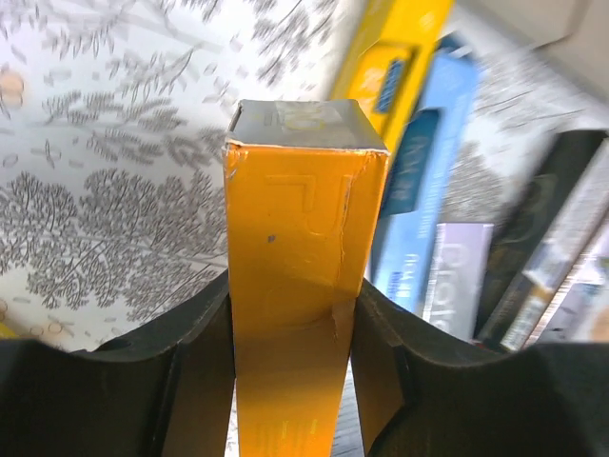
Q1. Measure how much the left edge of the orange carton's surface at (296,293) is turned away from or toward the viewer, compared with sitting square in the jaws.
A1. 4 degrees toward

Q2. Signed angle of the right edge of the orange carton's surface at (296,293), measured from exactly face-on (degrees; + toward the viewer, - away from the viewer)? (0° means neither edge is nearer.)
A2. -5

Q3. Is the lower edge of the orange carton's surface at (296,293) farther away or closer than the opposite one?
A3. Farther away

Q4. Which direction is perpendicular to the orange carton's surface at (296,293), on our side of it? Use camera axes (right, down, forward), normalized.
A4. x=0.09, y=0.52, z=-0.85

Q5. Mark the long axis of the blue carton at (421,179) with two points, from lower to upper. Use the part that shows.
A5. (384,303) and (462,36)

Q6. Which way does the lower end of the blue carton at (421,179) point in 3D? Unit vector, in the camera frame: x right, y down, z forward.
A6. x=-0.25, y=0.96, z=0.12

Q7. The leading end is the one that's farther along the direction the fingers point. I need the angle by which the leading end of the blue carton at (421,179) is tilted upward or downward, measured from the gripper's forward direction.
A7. 48 degrees up

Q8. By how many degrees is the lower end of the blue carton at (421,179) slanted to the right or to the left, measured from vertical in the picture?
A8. 16 degrees left

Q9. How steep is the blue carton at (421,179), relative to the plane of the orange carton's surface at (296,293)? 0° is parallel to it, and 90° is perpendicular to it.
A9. 22 degrees

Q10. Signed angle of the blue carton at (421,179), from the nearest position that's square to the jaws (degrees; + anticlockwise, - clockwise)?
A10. -19

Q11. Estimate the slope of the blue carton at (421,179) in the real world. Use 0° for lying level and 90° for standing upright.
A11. 1 degree

